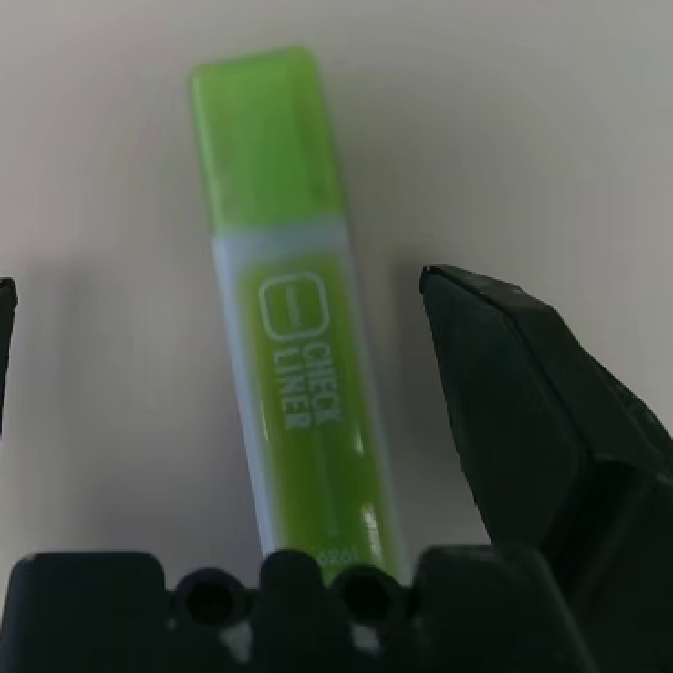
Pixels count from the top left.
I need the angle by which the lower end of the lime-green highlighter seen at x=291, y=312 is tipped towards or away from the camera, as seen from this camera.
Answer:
3 deg towards.
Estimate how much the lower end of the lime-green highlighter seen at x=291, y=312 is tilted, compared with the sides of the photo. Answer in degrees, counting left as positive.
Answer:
-8
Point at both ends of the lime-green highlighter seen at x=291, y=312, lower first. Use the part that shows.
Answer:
x=331, y=583 and x=253, y=55
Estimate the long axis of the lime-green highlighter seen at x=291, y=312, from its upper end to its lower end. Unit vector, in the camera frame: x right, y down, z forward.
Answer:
x=0.14, y=0.99, z=0.00
